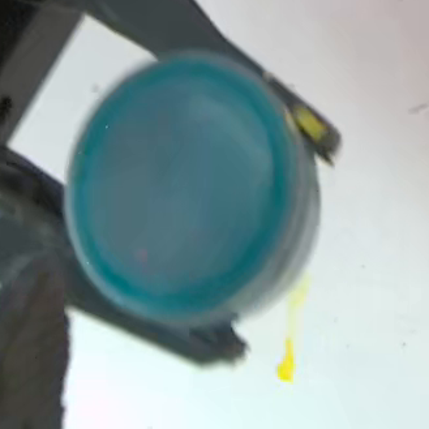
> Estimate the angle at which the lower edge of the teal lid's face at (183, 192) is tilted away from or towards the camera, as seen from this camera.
towards by 8 degrees
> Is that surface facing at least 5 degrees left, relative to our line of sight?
yes
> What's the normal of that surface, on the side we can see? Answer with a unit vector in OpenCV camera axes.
[-0.23, -0.10, -0.97]
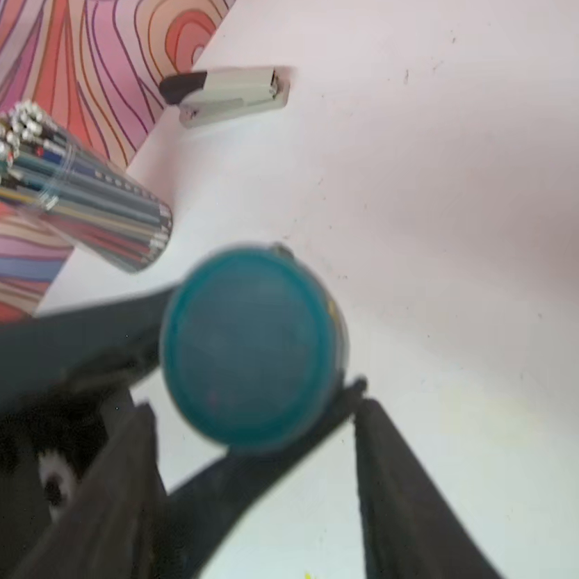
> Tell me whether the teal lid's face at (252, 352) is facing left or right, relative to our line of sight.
left
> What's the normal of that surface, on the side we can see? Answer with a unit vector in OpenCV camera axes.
[-0.21, -0.07, -0.98]
